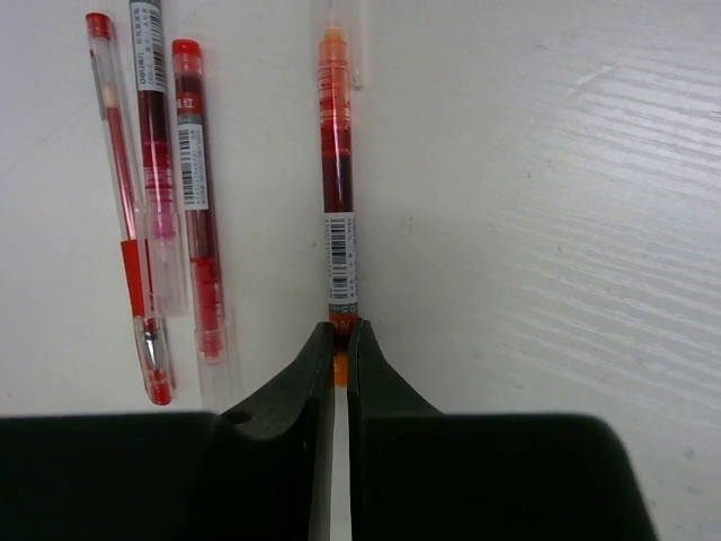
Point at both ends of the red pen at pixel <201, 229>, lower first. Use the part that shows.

<218, 403> and <184, 39>

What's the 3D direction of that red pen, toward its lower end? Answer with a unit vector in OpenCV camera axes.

x=0.03, y=0.99, z=0.16

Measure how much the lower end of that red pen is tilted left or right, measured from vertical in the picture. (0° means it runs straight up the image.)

Right by 5 deg

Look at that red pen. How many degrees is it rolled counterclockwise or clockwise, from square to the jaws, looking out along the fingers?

Counterclockwise by 1 deg

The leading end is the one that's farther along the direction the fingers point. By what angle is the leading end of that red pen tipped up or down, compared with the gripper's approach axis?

Up by 50 deg

